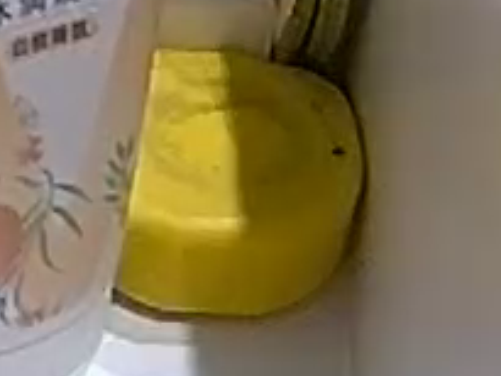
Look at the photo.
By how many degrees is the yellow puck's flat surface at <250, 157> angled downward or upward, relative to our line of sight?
Upward by 40 degrees.
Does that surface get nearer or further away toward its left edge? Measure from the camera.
Nearer.
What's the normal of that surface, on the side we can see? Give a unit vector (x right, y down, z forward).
x=0.19, y=-0.62, z=-0.76
